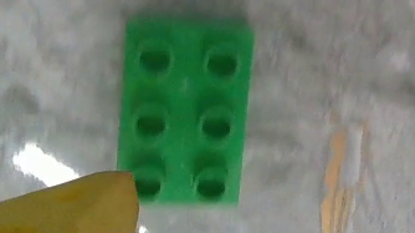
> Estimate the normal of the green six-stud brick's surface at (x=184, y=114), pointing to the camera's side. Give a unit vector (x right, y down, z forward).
(0.05, 0.34, -0.94)
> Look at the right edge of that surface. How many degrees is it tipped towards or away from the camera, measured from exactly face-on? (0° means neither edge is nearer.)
0°
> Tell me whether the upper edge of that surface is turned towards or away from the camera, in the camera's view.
towards
